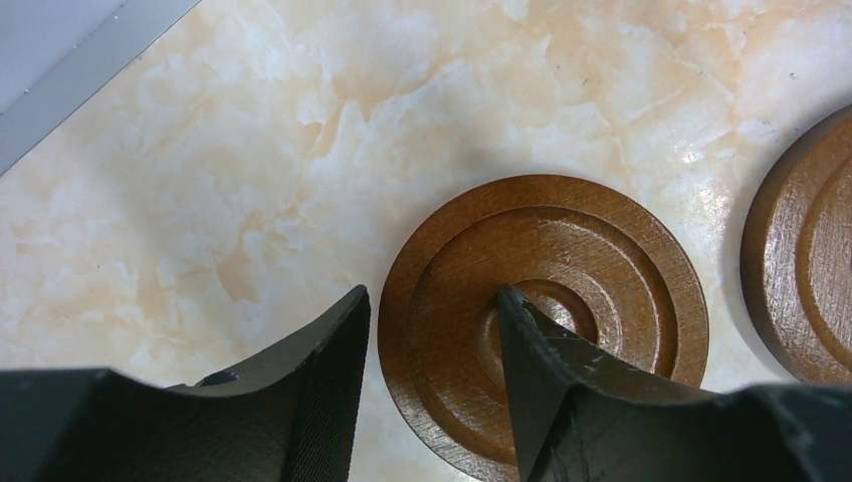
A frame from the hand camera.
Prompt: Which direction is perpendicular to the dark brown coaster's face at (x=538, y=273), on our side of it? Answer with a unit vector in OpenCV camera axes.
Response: x=-0.11, y=0.10, z=-0.99

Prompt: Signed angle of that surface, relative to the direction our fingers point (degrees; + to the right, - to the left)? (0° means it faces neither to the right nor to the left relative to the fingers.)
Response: -7

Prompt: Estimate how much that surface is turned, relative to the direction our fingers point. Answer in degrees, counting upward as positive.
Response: 44

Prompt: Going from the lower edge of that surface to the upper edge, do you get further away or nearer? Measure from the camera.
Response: nearer

